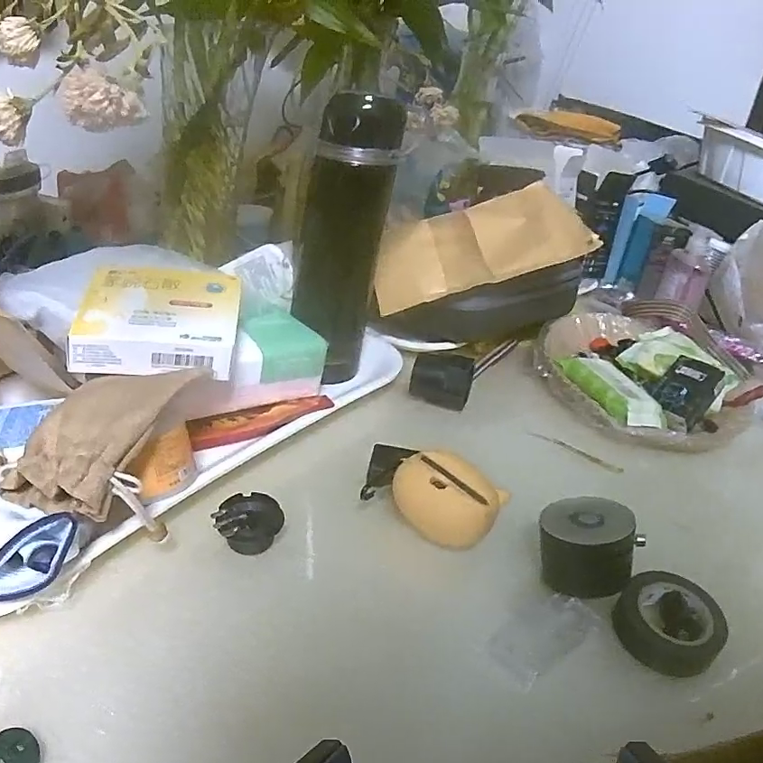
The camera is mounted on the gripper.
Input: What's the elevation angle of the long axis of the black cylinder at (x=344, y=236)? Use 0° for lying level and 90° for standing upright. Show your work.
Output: Ends: lower (x=332, y=383); upper (x=361, y=92)
Axis, upper to lower (right, down, forward): [-0.08, 0.88, 0.47]
Up: [0.13, -0.87, -0.48]
Result: 87°
